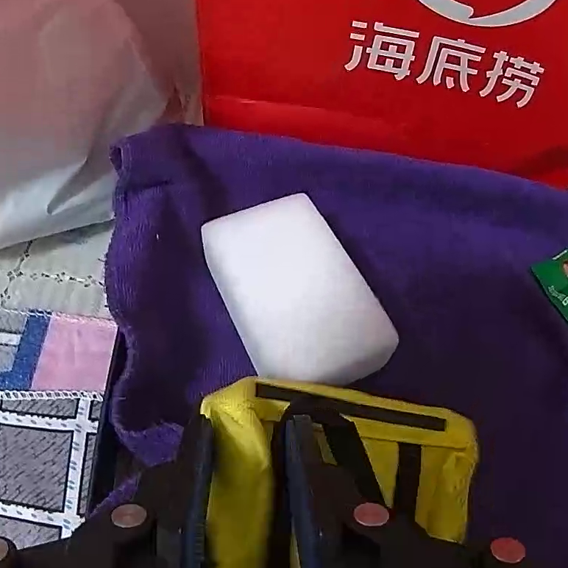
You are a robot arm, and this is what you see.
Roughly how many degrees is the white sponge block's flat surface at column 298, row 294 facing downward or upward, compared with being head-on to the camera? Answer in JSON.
{"direction": "up", "degrees": 28}
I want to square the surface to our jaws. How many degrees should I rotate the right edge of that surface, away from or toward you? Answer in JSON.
{"turn": "away", "degrees": 4}
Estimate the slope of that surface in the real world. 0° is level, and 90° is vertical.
5 degrees
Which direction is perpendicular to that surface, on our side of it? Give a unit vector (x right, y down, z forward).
(0.02, -0.49, -0.87)
